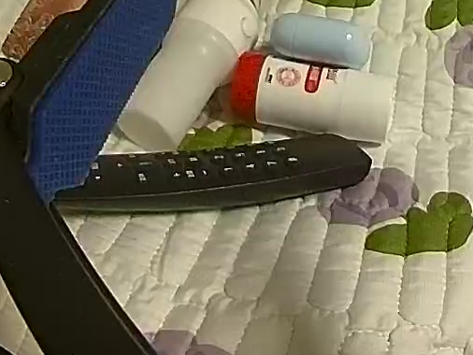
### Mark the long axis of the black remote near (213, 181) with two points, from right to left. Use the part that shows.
(369, 152) and (55, 191)

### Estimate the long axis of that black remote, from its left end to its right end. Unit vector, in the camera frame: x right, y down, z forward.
(0.98, -0.20, 0.05)

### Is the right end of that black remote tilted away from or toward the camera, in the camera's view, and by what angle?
0°

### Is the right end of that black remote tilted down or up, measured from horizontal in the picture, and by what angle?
7° up

